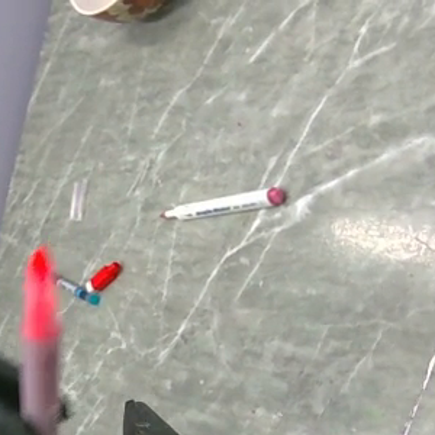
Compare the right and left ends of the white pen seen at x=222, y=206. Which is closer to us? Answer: right
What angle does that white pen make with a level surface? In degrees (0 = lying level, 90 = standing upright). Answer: 0 degrees
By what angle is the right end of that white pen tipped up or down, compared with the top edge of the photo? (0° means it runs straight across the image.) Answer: 9 degrees up
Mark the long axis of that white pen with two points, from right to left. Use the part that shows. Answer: x=286, y=195 and x=161, y=216
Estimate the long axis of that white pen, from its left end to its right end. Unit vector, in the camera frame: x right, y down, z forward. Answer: x=0.80, y=-0.10, z=-0.59
